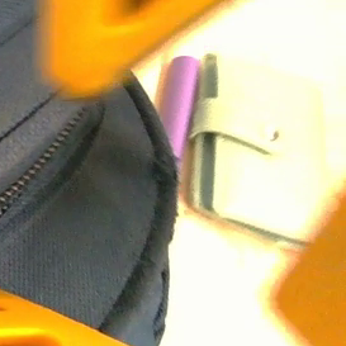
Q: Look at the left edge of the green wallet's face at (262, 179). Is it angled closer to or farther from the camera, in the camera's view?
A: closer
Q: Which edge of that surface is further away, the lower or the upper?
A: upper
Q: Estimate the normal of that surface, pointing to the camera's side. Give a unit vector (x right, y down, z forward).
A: (0.68, -0.26, -0.68)
